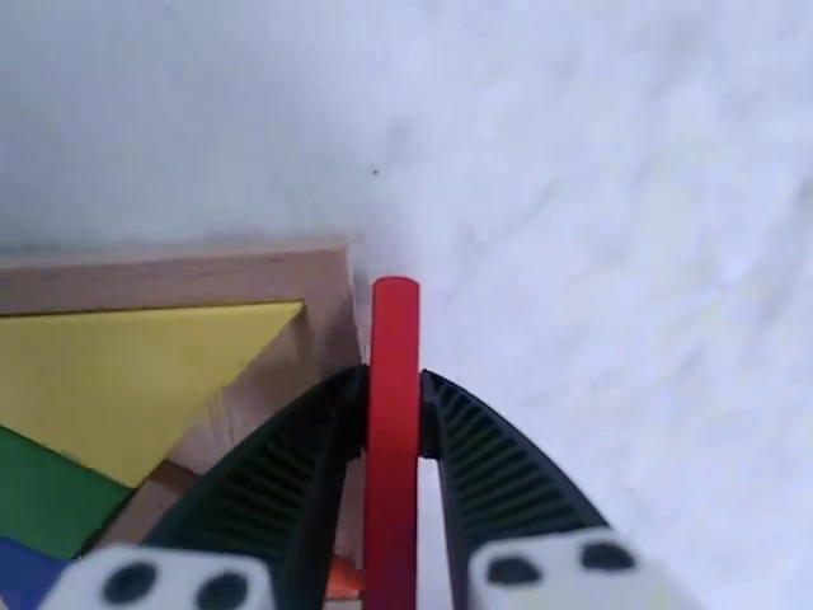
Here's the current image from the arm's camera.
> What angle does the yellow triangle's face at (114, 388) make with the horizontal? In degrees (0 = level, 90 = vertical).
5 degrees
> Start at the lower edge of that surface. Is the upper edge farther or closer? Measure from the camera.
closer
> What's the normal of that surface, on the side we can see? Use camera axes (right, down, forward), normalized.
[0.07, 0.47, -0.88]
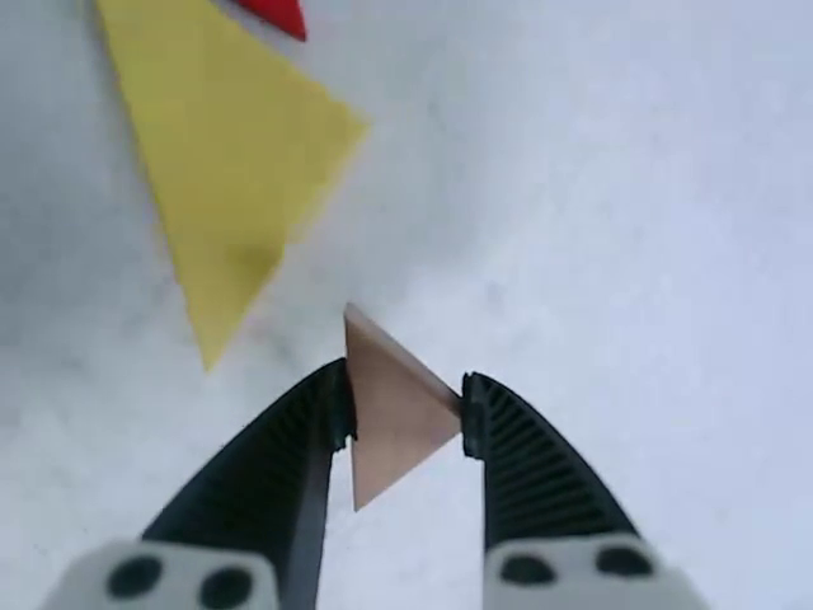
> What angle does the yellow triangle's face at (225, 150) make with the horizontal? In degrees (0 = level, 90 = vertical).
5 degrees
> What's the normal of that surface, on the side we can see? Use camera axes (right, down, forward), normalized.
[0.26, 0.35, -0.90]
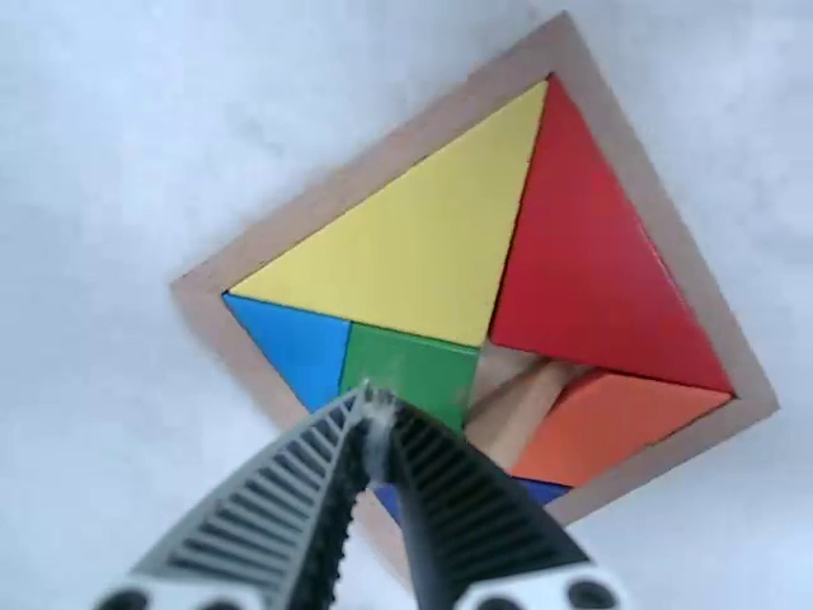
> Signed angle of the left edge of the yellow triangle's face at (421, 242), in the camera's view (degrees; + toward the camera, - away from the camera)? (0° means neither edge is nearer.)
0
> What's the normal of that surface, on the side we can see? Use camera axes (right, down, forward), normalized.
[-0.02, 0.22, -0.98]
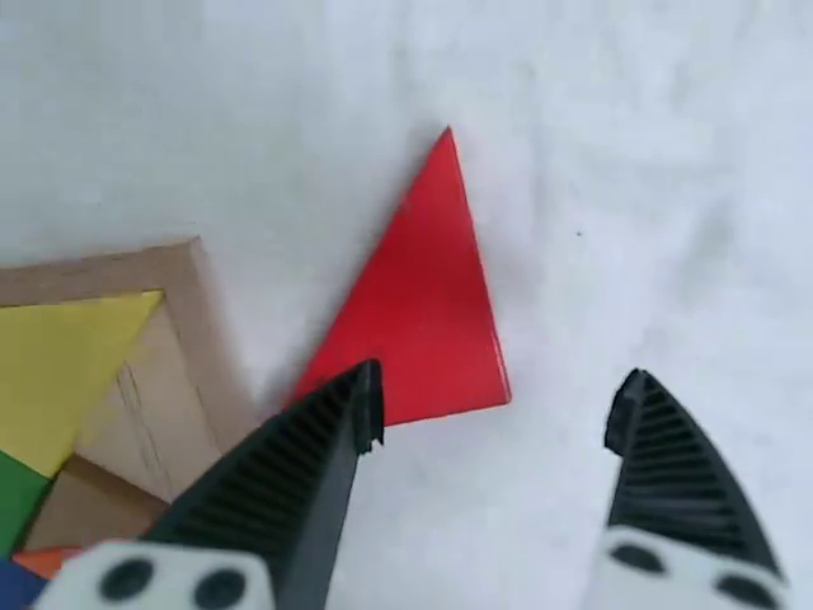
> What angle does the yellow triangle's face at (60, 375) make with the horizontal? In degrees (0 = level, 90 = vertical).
2 degrees
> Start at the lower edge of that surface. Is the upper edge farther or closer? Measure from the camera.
closer
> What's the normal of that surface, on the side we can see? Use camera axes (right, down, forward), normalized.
[-0.04, 0.33, -0.94]
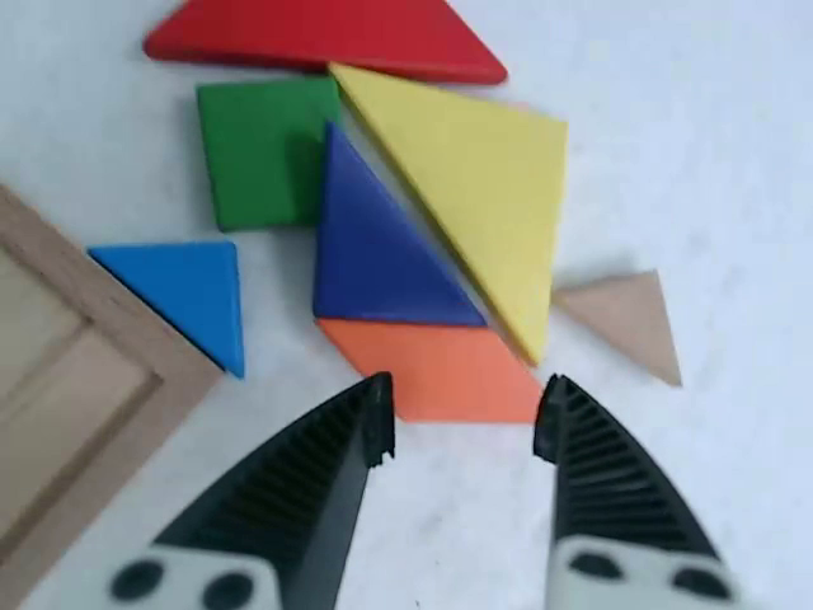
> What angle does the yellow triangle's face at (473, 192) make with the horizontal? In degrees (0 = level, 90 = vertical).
2 degrees
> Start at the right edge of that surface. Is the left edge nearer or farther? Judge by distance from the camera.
nearer
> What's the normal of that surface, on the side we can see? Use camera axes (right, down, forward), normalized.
[0.21, -0.01, -0.98]
